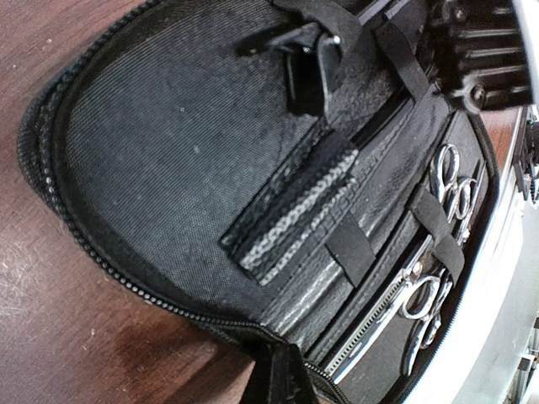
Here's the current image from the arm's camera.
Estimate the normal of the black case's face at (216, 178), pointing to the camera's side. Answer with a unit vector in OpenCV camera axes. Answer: (0.43, 0.09, -0.90)
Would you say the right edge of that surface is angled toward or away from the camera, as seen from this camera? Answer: Away from the camera.
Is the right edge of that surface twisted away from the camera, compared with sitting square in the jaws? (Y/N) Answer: Y
